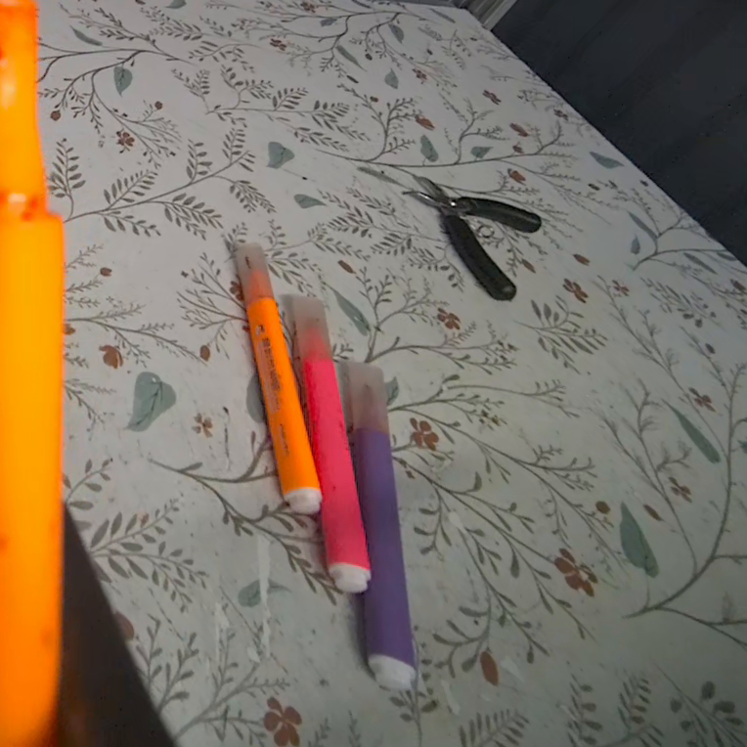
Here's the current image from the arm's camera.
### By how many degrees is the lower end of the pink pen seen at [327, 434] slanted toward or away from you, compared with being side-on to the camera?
31° toward

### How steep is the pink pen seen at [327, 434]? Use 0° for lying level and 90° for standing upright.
2°

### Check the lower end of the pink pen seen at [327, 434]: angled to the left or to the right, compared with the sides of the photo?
right

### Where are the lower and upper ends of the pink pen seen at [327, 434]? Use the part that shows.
[356, 593] and [302, 295]

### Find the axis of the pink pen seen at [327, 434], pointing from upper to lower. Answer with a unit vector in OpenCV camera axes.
(0.14, 0.82, -0.56)

